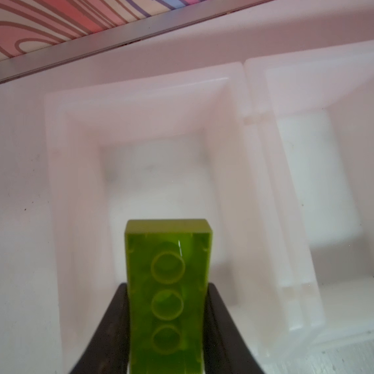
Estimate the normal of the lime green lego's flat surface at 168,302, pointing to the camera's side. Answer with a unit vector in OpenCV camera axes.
x=0.10, y=0.16, z=-0.98
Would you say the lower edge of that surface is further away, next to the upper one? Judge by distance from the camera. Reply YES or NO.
YES
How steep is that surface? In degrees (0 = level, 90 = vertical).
16 degrees.
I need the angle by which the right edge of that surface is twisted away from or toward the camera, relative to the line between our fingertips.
0 degrees.
